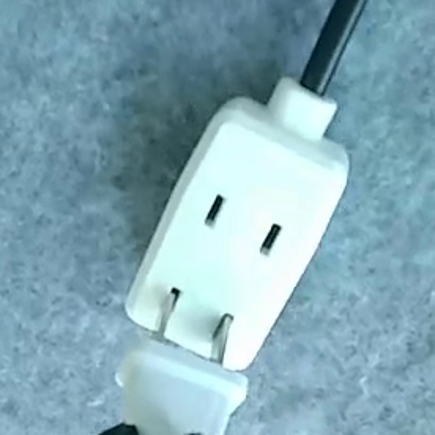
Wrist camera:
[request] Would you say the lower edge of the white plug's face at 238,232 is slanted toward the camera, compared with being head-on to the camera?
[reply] No
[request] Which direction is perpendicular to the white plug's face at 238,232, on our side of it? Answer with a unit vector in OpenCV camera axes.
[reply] (-0.11, 0.25, -0.96)
